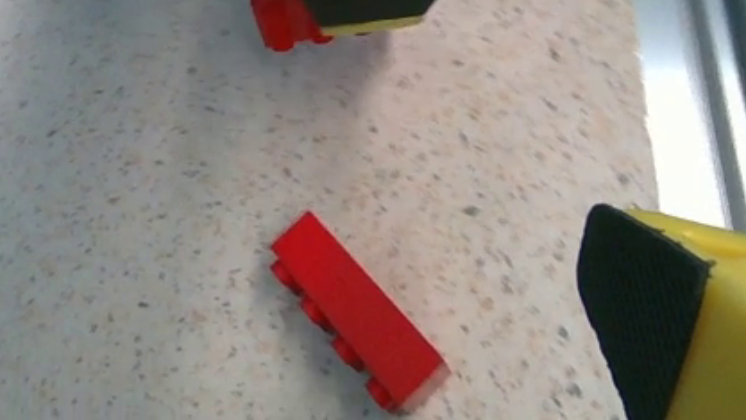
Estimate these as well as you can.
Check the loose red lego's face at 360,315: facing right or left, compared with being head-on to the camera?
Left
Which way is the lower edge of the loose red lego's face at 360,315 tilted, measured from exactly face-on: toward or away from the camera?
Toward
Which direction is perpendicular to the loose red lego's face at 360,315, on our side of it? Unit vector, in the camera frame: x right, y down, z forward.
[-0.13, -0.29, -0.95]
